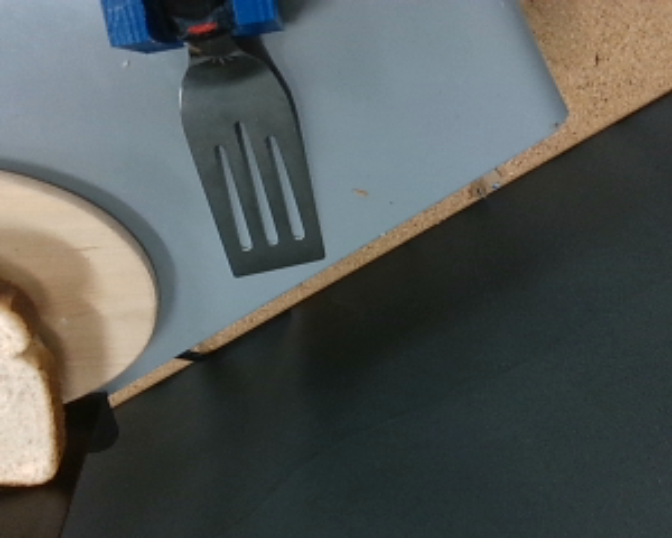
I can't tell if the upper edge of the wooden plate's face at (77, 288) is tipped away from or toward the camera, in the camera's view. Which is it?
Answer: Toward
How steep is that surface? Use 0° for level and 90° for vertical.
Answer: 1 deg
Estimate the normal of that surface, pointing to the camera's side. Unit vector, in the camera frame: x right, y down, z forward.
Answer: [0.07, 0.53, -0.85]
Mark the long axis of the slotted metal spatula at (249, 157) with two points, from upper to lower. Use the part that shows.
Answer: (217, 37) and (279, 268)
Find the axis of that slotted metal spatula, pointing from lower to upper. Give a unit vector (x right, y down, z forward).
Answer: [-0.16, -0.79, -0.59]
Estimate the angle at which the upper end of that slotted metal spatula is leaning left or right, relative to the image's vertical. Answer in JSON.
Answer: {"direction": "left", "degrees": 15}
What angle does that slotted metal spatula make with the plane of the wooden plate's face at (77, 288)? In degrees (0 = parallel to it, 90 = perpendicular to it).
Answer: 4 deg
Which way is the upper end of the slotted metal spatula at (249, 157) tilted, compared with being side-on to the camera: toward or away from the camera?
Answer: Toward
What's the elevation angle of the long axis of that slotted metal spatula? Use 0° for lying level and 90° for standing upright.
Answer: 3 deg
